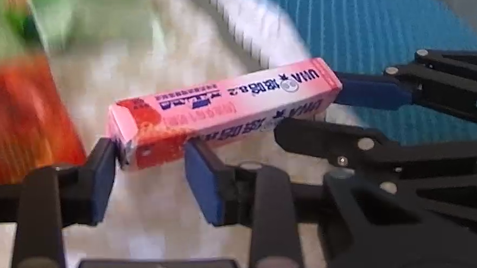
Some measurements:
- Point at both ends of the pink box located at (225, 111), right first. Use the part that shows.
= (339, 78) and (109, 141)
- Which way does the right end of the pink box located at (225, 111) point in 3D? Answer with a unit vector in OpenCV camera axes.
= (0.77, -0.24, 0.58)
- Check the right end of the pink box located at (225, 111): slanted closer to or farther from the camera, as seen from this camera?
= farther from the camera
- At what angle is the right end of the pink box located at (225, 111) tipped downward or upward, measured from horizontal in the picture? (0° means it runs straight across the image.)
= upward by 15 degrees
